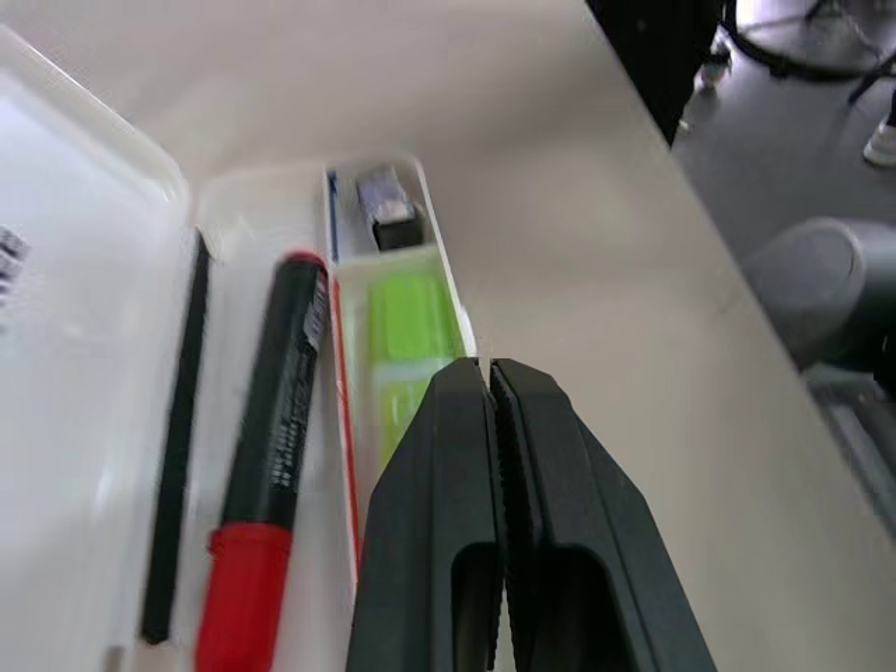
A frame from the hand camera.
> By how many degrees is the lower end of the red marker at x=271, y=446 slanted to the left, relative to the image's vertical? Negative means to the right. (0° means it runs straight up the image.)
10
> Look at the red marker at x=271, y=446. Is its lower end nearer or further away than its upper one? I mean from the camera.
Nearer
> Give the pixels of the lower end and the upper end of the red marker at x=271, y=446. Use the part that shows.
x=233, y=671 and x=305, y=253
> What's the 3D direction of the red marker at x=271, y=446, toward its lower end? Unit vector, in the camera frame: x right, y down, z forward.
x=0.03, y=0.80, z=-0.60
